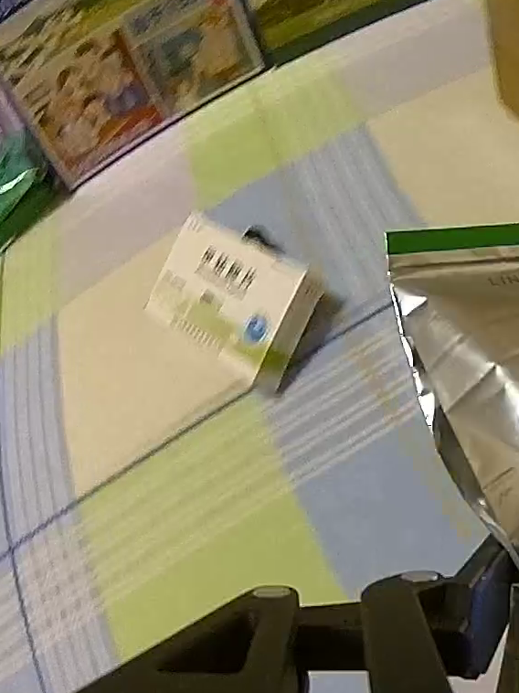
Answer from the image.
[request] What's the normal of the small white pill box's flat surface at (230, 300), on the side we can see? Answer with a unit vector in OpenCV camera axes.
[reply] (-0.60, -0.23, -0.76)
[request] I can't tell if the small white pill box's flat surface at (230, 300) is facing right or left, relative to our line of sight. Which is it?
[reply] Left.
